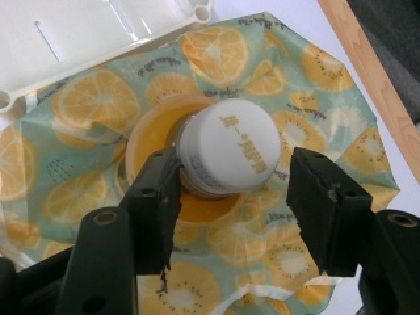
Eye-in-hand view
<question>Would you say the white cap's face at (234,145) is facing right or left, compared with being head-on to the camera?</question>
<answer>Right</answer>
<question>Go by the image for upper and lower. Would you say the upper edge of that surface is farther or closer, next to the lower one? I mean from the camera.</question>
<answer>Farther</answer>
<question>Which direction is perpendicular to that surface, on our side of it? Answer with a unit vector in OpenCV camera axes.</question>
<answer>(0.23, -0.10, -0.97)</answer>
